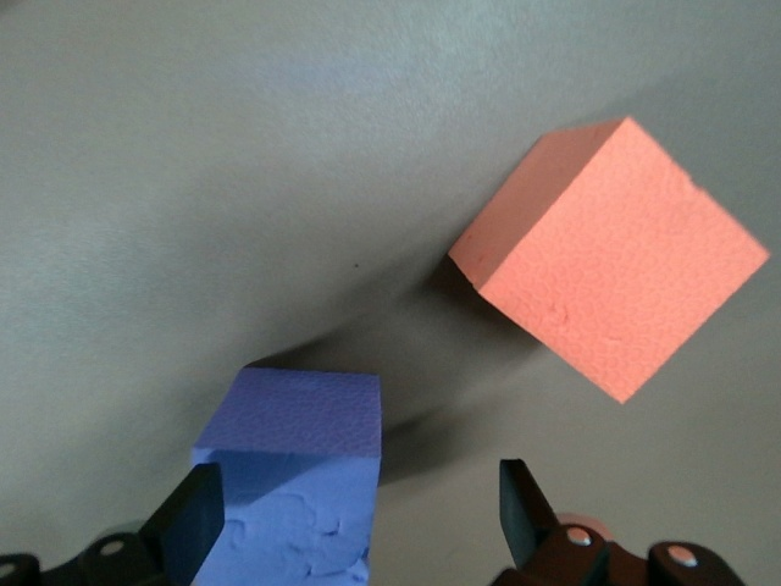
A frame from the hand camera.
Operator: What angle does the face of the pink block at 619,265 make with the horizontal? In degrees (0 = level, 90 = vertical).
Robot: 2°
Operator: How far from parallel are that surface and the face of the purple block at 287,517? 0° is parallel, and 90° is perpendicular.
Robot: 2°
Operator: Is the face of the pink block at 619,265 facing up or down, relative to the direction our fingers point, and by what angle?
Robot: down by 10°
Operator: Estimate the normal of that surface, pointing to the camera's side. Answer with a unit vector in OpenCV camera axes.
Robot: (0.01, 0.28, -0.96)
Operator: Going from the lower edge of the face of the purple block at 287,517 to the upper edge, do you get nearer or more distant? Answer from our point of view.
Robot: nearer
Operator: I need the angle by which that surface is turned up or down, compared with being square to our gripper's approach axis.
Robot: down by 8°
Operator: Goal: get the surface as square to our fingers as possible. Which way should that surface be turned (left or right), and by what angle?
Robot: turn it left by 1°
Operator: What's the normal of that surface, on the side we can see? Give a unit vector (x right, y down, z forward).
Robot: (0.02, 0.25, -0.97)
